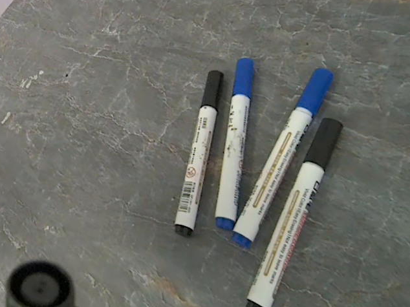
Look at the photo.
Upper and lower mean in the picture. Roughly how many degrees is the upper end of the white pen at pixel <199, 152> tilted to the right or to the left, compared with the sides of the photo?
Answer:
to the right by 12 degrees
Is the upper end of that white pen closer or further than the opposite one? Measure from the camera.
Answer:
further
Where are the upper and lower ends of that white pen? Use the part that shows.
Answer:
<216, 70> and <182, 234>
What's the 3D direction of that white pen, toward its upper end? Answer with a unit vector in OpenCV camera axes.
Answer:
(0.20, -0.91, 0.38)
